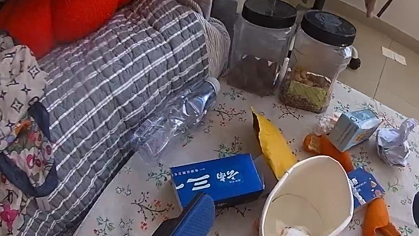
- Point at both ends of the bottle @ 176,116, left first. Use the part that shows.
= 135,152 and 219,82
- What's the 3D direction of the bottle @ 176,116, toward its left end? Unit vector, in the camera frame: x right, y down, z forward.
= [-0.63, 0.55, -0.55]
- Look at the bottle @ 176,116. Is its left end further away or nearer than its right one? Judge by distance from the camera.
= nearer
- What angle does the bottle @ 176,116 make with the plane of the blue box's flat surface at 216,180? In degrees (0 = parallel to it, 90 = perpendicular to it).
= 1°
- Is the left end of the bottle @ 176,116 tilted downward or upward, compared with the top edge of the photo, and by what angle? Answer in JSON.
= {"direction": "down", "degrees": 40}
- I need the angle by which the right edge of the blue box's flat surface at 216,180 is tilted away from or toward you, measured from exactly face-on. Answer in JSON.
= {"direction": "away", "degrees": 1}
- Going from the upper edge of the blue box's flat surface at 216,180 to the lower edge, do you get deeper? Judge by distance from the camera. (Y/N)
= N
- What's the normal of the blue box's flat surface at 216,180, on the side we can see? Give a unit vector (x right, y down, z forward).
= [0.02, -0.67, -0.74]
